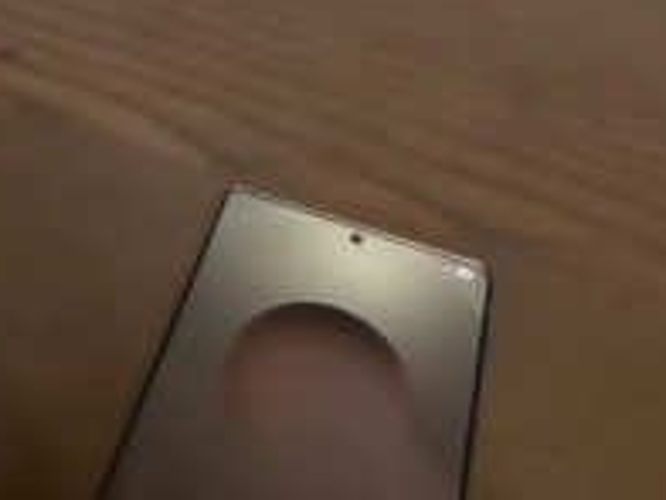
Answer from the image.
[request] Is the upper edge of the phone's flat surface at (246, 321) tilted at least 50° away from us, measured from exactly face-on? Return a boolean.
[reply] false
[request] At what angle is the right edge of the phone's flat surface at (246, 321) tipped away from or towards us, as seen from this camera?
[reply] 7° away
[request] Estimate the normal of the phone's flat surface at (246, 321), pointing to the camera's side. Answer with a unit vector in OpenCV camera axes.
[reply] [0.17, -0.51, -0.84]
